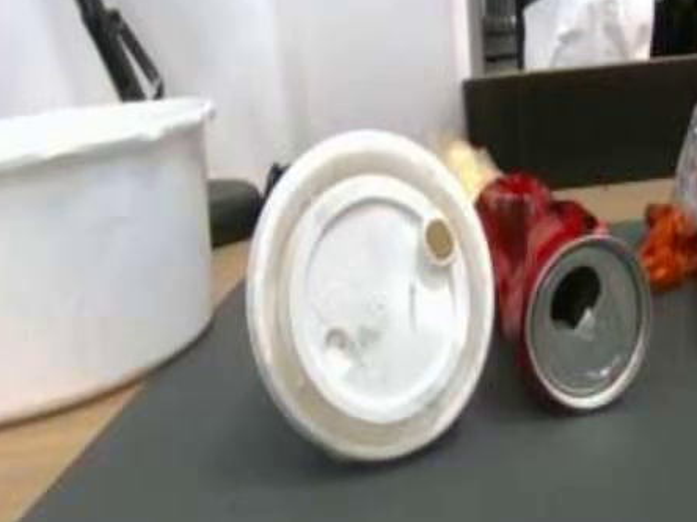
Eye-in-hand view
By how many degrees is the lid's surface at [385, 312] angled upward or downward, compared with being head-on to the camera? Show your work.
Normal (right, down, forward): x=0.07, y=-0.07, z=-0.99
Result: up by 1 deg

